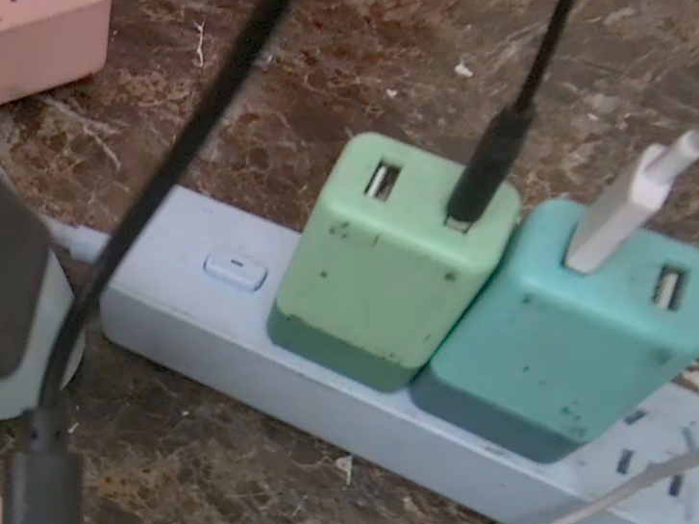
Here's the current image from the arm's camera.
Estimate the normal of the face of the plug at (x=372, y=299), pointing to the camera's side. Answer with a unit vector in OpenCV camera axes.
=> x=-0.29, y=0.61, z=-0.74
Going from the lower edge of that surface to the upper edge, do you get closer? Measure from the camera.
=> Yes.
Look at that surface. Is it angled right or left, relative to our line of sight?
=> Left.
